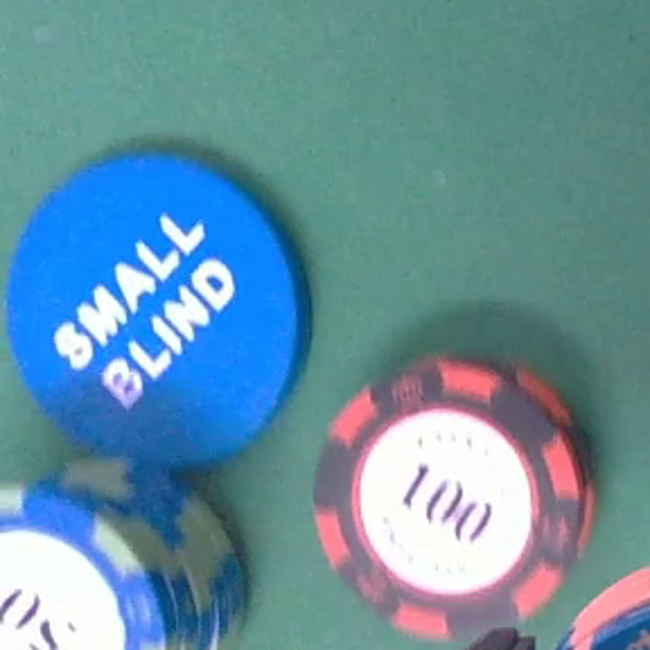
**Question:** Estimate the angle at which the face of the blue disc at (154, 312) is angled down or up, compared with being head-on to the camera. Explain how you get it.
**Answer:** Normal (right, down, forward): [-0.50, 0.02, -0.87]
Result: down by 1 deg

